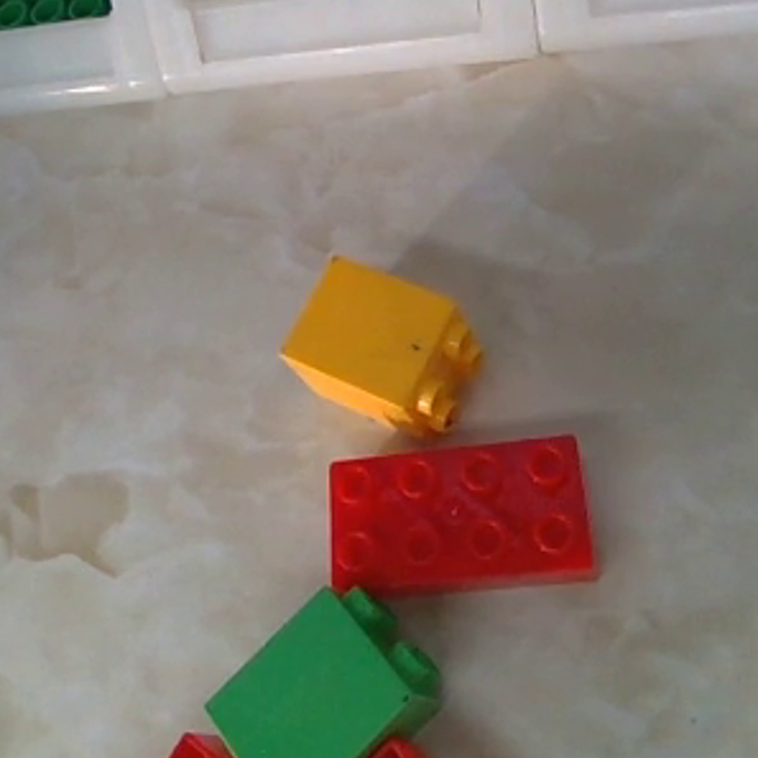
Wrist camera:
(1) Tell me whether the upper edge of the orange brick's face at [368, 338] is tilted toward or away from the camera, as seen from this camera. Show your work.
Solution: Normal (right, down, forward): x=-0.25, y=-0.33, z=-0.91
Result: away
